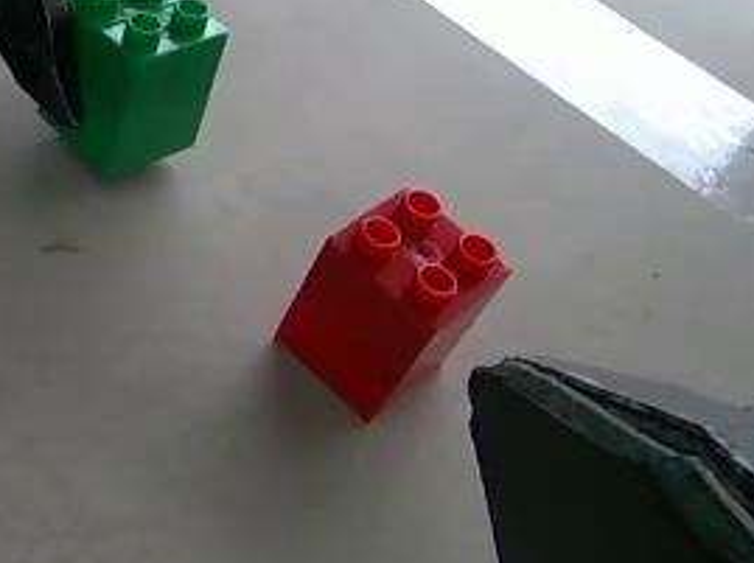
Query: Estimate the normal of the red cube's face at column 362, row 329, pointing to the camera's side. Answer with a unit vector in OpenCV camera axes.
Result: (-0.56, 0.45, -0.70)
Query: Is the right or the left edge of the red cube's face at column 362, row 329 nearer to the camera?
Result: right
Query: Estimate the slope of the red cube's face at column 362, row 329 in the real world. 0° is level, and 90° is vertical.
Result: 90 deg
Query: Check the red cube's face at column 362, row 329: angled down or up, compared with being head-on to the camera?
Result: down
